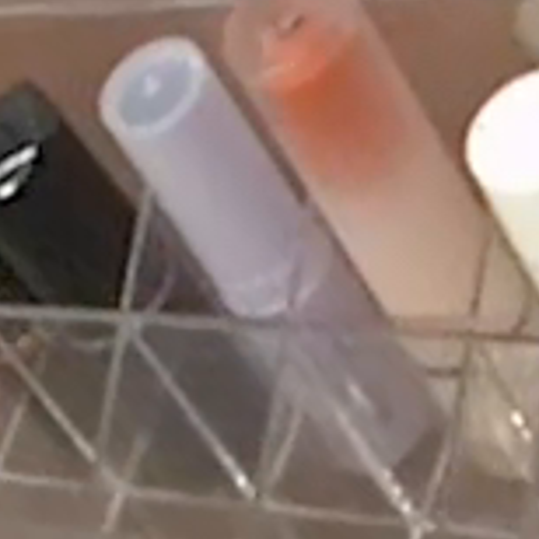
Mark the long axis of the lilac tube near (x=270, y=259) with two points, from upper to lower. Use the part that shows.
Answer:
(x=128, y=54) and (x=415, y=469)
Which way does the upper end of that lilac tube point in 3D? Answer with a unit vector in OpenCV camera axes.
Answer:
(-0.51, -0.70, -0.50)
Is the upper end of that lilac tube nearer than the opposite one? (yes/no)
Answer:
Yes
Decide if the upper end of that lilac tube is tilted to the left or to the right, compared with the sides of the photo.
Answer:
Left
